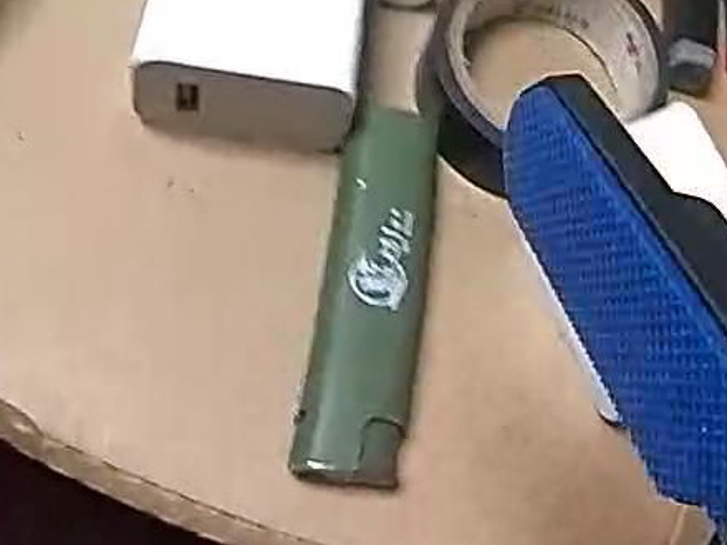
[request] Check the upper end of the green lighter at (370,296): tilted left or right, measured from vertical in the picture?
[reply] right
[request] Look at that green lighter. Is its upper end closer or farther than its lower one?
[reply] farther
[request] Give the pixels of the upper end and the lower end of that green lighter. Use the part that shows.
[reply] (393,105) and (338,483)
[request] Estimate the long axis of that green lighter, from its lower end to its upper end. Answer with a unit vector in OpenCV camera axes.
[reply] x=0.10, y=-0.93, z=0.36
